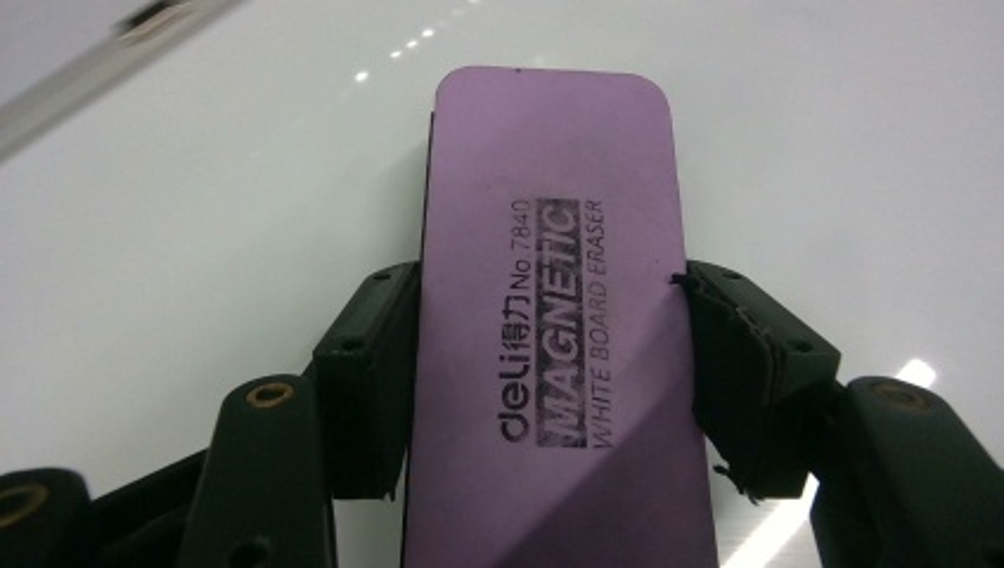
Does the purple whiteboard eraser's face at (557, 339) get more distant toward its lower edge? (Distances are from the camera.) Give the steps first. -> Normal (right, down, forward): x=0.06, y=-0.33, z=-0.94
Result: no
